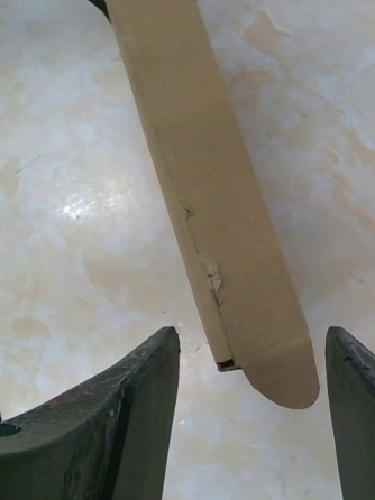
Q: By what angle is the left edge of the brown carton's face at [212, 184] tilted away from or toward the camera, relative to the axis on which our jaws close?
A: 7° toward
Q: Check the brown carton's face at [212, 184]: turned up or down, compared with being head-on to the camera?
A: Up
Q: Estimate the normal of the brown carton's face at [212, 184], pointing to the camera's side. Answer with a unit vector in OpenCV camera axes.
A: x=-0.02, y=-0.17, z=-0.99
